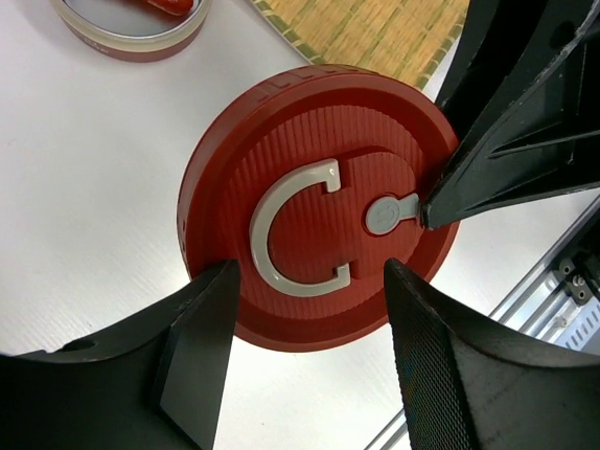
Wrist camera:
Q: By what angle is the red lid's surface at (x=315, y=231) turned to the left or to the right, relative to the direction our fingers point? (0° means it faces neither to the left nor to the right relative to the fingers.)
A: right by 24°
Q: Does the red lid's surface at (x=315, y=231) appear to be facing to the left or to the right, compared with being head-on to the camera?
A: right
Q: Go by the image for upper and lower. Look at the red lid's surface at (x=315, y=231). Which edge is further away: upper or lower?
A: lower
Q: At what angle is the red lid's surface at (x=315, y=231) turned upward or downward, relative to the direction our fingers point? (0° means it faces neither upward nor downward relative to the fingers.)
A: up by 25°
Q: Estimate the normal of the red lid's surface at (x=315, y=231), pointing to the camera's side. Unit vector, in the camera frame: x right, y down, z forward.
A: [0.35, 0.41, -0.84]
